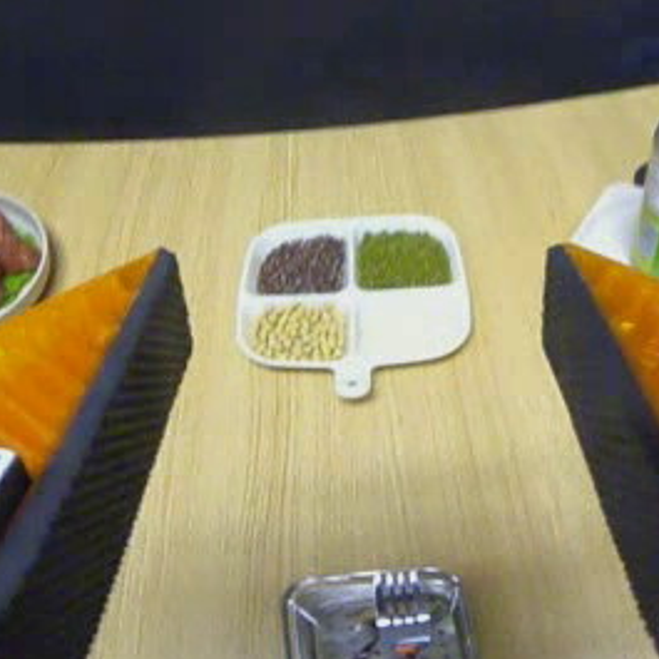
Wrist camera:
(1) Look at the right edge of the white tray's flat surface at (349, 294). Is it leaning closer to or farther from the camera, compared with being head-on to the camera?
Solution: Closer to the camera
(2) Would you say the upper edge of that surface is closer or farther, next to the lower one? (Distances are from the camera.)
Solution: Farther
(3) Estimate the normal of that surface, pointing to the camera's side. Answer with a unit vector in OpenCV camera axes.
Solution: (-0.14, -0.59, -0.80)
